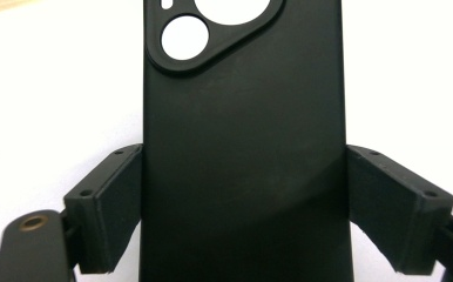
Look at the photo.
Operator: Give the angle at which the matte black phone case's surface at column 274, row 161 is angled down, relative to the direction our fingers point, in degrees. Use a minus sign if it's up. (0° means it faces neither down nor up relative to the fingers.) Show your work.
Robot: Normal (right, down, forward): x=0.11, y=0.05, z=-0.99
Fingers: x=-0.02, y=-0.32, z=0.95
Result: -16
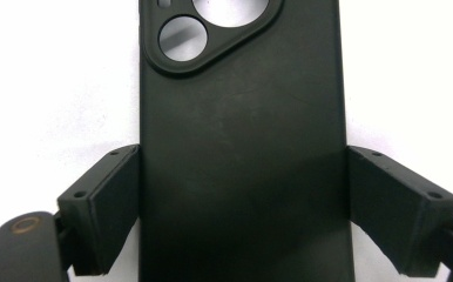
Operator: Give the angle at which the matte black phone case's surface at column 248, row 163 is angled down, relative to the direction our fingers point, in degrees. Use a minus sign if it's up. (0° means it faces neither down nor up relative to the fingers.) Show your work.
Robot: Normal (right, down, forward): x=0.01, y=-0.04, z=-1.00
Fingers: x=-0.02, y=-0.32, z=0.95
Result: -21
